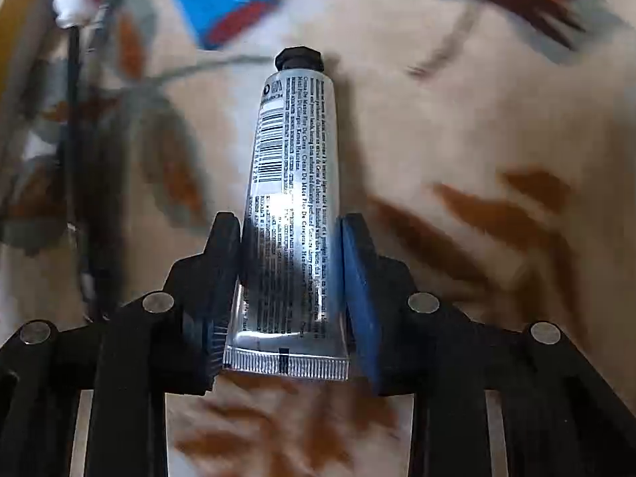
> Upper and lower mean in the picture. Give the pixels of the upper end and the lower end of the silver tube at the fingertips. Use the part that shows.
299,47 and 284,378
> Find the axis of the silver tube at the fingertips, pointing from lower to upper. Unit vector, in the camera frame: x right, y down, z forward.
[0.03, -0.99, 0.15]
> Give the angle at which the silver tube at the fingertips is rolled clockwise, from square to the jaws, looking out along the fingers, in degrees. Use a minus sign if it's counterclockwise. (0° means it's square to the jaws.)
3
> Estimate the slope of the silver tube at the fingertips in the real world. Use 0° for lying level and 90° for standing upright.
4 degrees.
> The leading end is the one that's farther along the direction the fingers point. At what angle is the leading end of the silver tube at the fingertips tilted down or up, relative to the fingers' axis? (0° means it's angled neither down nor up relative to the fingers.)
52 degrees up.
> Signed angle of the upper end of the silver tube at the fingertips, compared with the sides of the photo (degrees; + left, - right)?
-3
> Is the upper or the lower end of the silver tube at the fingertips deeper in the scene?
Upper.
